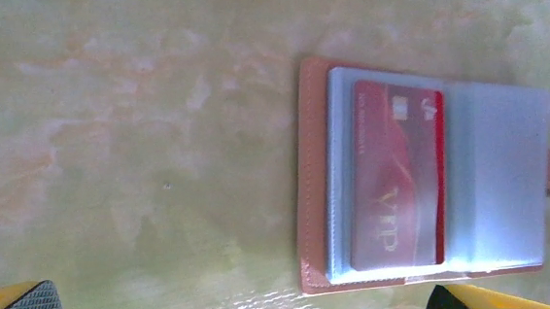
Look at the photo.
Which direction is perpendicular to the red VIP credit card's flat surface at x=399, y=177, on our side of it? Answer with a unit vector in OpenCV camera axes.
x=0.42, y=-0.06, z=-0.90
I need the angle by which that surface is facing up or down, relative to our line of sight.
Up by 1°
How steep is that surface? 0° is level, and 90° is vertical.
1°
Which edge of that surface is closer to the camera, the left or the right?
The left edge
